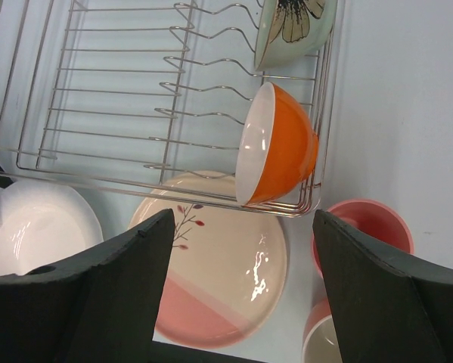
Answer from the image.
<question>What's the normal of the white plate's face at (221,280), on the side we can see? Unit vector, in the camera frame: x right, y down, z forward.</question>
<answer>[-0.27, -0.13, -0.95]</answer>
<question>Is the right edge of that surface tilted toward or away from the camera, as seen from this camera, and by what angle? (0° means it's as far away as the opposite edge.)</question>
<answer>17 degrees toward</answer>
